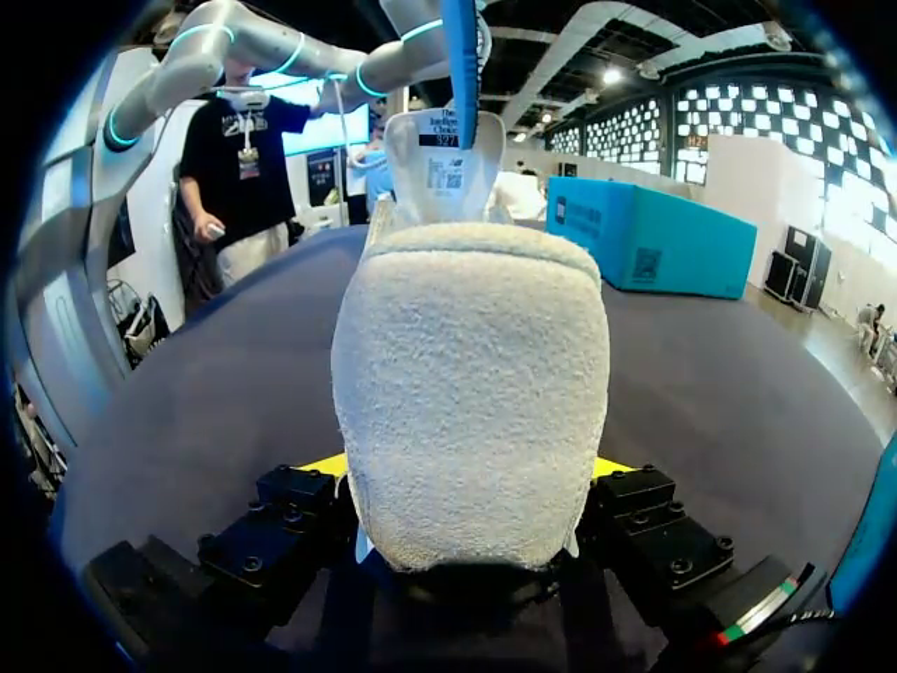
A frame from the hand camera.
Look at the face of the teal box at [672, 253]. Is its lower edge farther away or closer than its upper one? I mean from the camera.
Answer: Farther away
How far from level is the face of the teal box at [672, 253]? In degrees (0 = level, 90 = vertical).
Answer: 89°
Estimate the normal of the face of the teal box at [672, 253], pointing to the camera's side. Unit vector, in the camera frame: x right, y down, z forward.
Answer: (-0.02, 0.52, -0.85)
